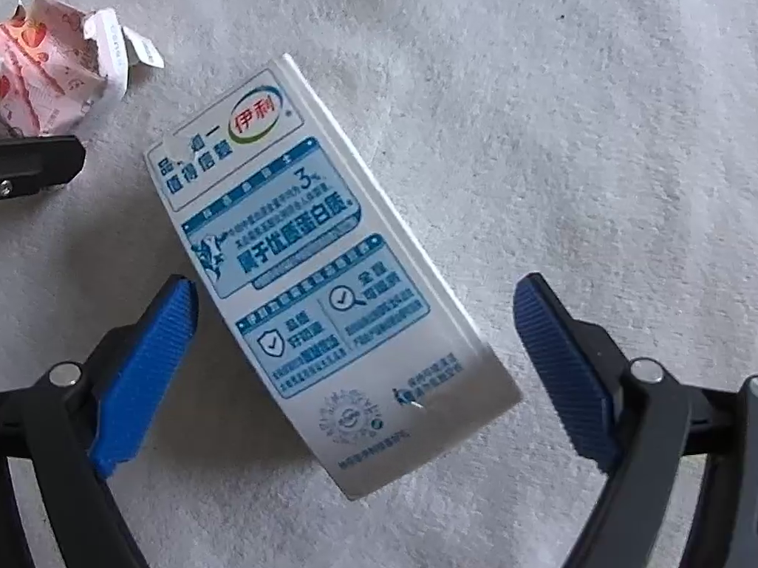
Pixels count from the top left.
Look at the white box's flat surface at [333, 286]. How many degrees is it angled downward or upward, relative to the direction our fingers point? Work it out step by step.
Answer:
Normal (right, down, forward): (-0.07, 0.03, -1.00)
Fingers: (-0.05, -0.51, 0.86)
Result: Upward by 29°.
